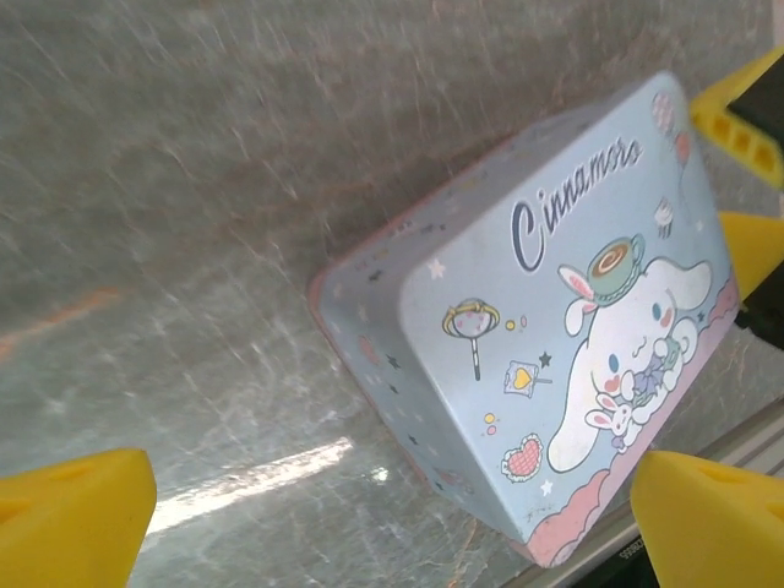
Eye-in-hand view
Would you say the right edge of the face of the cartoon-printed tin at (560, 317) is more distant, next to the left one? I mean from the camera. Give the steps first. Normal (right, down, forward): (0.52, 0.03, -0.85)
Result: yes
